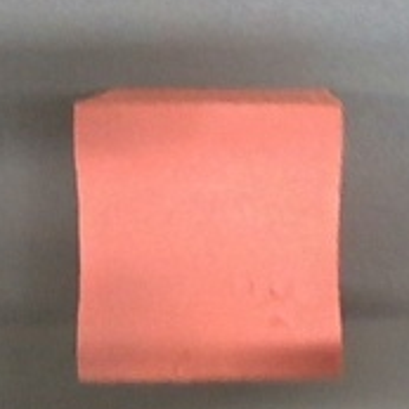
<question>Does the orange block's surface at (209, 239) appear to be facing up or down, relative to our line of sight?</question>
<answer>Down.</answer>
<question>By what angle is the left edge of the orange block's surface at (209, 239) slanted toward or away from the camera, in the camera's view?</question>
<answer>3 deg away.</answer>
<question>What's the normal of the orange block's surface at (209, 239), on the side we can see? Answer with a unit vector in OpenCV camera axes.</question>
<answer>[-0.06, 0.14, -0.99]</answer>
